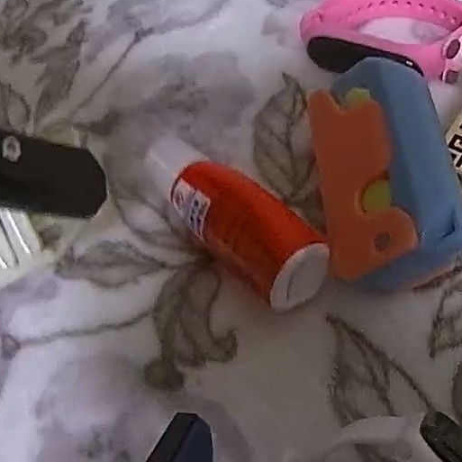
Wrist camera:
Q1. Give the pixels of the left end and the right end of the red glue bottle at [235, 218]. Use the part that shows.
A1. [149, 149] and [321, 287]

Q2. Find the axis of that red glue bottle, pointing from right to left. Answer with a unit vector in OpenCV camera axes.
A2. (-0.61, -0.50, 0.61)

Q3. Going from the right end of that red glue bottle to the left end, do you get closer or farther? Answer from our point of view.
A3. farther

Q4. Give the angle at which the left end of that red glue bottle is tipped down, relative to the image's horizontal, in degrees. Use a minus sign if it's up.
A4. -39

